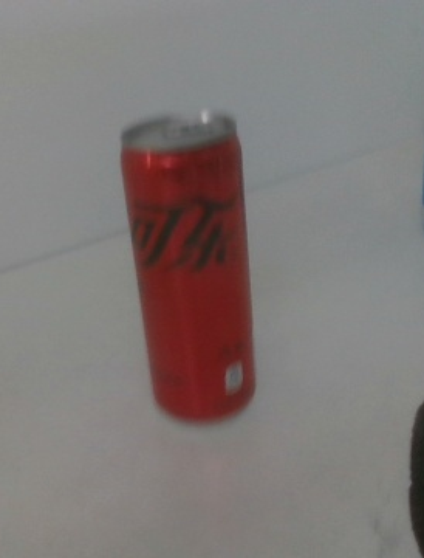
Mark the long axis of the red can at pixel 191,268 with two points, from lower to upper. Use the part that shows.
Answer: 204,420 and 178,116
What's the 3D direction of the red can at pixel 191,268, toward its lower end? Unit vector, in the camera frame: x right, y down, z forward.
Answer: (0.06, 0.85, 0.53)
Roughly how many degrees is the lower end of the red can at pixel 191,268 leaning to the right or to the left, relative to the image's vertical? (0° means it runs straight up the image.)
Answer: To the right by 5°.
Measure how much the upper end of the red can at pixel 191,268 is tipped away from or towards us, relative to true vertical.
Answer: Towards us by 5°.
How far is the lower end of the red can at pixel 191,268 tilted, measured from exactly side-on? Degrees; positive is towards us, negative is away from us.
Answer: -32
